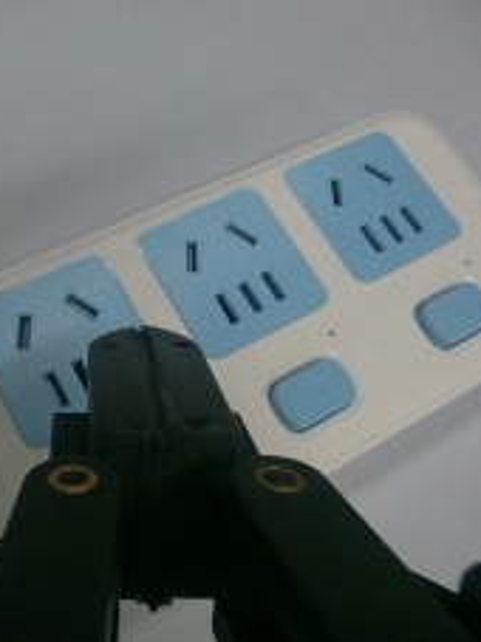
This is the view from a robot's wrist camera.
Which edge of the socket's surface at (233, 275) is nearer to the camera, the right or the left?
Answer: the left edge
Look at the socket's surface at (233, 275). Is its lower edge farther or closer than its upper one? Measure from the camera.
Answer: closer
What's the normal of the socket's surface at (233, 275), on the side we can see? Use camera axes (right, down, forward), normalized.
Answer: (0.31, -0.36, -0.88)
